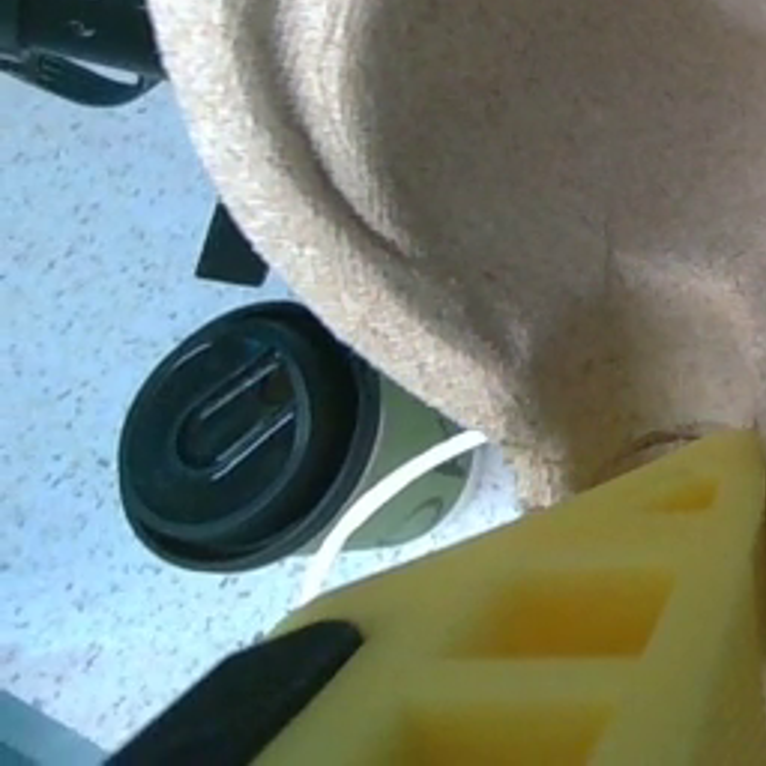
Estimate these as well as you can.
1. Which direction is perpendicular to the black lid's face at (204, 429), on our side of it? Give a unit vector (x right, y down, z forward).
[-0.57, -0.15, -0.81]
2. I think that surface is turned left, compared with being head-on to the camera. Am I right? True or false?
True.
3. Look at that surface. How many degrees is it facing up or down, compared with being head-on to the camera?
10° up.
